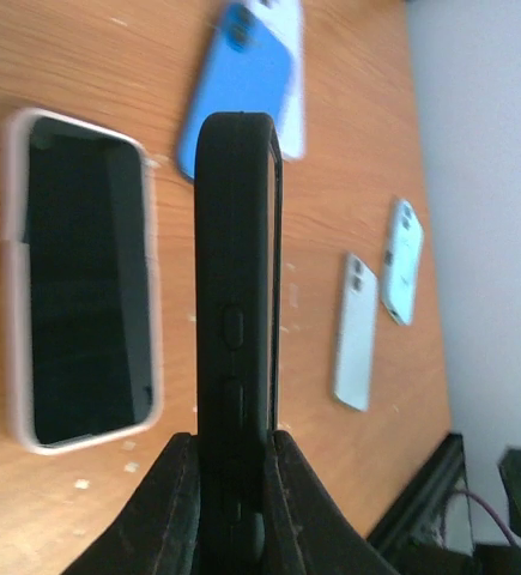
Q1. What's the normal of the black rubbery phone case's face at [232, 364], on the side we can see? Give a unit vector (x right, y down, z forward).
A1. x=-0.06, y=0.11, z=-0.99

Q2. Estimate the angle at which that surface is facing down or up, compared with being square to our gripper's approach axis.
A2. 18° up

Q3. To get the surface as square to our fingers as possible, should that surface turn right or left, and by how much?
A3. turn it 8° right

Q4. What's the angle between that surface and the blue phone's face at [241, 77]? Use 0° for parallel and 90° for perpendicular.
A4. 50°

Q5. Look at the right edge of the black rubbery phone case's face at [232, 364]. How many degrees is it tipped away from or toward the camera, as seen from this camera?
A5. 7° toward

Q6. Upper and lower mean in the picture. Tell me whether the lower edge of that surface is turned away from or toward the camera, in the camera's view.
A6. away

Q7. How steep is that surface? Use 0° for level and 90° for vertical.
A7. 60°

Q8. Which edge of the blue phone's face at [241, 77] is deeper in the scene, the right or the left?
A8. right

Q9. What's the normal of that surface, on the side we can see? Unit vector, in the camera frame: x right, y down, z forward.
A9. x=0.71, y=-0.06, z=-0.70

